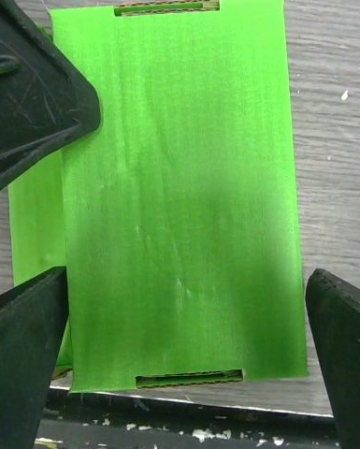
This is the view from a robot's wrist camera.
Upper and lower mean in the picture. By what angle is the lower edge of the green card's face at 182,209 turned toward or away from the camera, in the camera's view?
4 degrees toward the camera.

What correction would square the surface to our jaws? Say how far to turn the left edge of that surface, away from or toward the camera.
Turn it 1 degree away from the camera.

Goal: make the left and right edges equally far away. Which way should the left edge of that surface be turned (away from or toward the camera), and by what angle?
0 degrees.

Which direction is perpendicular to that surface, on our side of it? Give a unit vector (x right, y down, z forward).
[-0.01, -0.03, -1.00]

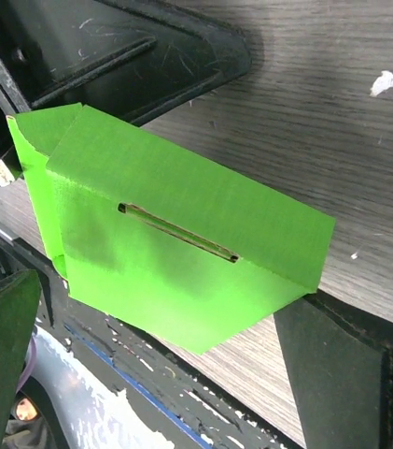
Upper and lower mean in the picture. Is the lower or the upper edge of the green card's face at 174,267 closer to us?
The upper edge.

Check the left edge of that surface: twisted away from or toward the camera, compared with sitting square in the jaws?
Away from the camera.

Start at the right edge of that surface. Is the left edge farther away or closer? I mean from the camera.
Farther away.

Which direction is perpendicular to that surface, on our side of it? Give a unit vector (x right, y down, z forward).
[-0.23, 0.79, -0.58]

